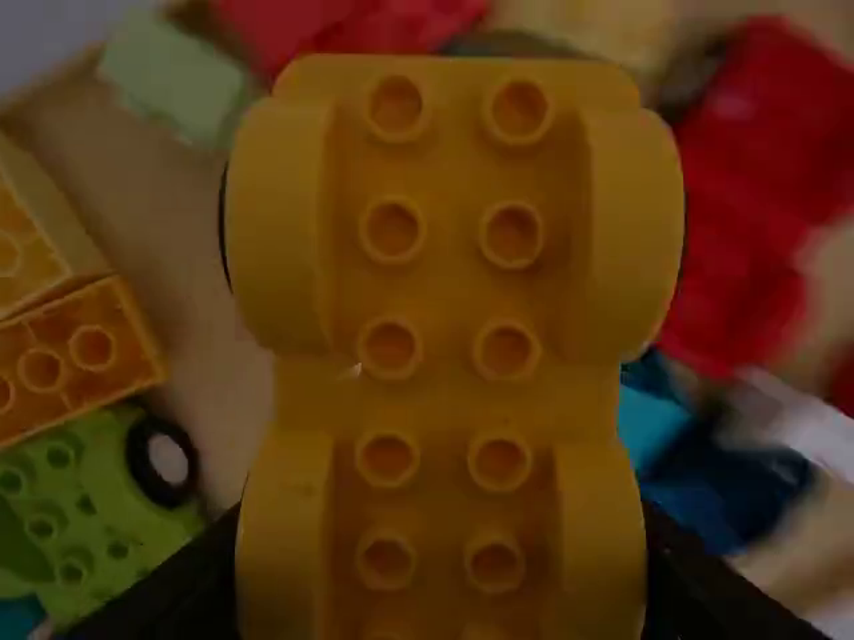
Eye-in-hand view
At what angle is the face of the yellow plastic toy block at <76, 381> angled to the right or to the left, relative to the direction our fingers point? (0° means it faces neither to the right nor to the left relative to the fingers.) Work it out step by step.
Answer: Normal (right, down, forward): [0.03, 0.07, -1.00]
Fingers: [0.02, -0.43, 0.90]
Result: to the right by 4 degrees
